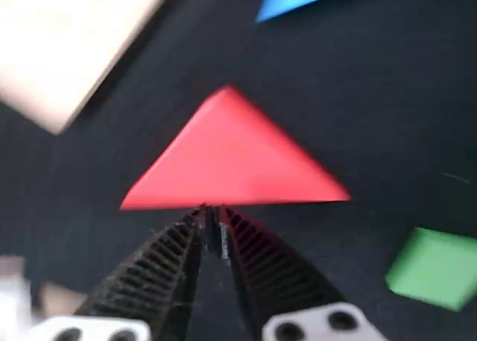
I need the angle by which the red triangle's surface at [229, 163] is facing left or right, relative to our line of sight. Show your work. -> Normal (right, down, forward): [-0.04, 0.52, -0.85]
Result: 4 degrees left
